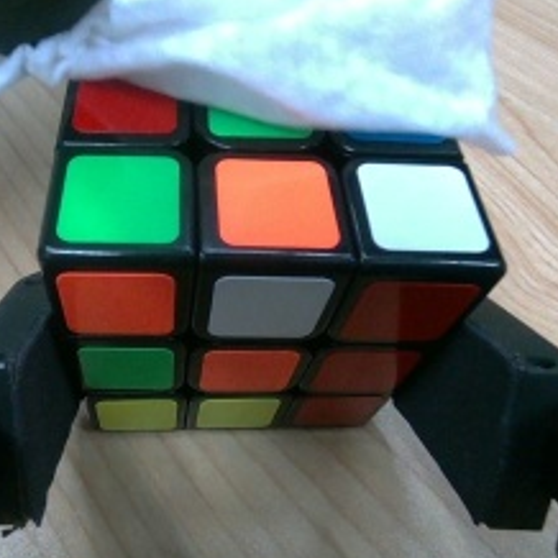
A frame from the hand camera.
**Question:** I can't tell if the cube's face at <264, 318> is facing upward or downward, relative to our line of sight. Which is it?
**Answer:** down

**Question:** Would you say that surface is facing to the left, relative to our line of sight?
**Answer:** no

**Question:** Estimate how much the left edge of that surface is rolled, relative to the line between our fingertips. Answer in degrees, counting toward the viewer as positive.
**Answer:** 0

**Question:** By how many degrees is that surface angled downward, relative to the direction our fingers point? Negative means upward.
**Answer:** 34

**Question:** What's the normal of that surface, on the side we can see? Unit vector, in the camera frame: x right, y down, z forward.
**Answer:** x=0.11, y=0.78, z=-0.62

